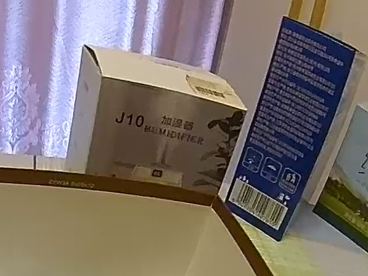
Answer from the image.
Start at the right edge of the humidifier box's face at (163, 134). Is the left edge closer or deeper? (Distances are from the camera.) closer
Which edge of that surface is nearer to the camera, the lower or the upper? the upper edge
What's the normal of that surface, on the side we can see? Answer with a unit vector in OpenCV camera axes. (0.26, 0.38, -0.89)
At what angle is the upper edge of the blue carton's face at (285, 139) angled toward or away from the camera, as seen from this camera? toward the camera by 9°
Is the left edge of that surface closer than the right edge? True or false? false
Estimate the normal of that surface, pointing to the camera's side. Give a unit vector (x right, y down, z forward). (-0.41, 0.19, -0.89)
